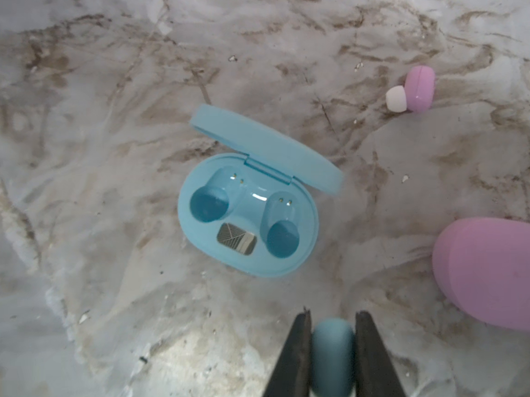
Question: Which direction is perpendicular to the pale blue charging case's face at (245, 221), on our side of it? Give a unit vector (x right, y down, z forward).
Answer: [-0.11, -0.05, -0.99]

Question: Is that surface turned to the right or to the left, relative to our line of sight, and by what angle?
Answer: Left by 10°.

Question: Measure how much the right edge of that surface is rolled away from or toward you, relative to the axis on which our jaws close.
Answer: Away by 5°.

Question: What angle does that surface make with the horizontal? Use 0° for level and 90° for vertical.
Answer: 2°.

